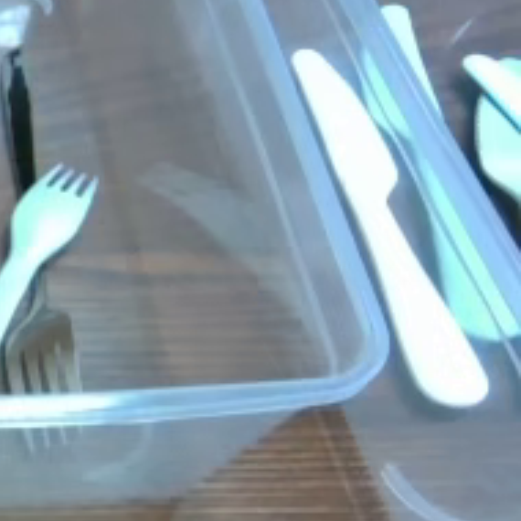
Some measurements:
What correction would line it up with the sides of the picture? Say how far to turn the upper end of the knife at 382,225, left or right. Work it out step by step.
Ends: upper 312,44; lower 454,409
Result: Turn it right by 21 deg
